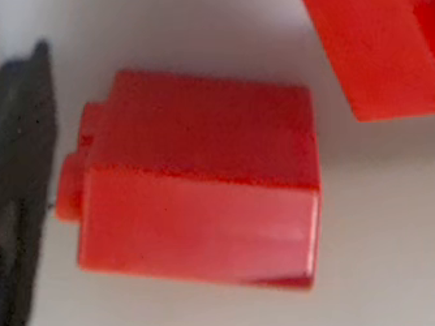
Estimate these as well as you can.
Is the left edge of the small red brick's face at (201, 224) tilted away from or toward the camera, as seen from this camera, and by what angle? 7 deg away
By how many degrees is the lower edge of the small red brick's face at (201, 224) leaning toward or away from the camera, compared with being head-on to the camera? 33 deg away
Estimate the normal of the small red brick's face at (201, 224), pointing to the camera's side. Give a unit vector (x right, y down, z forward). x=-0.09, y=0.51, z=-0.86
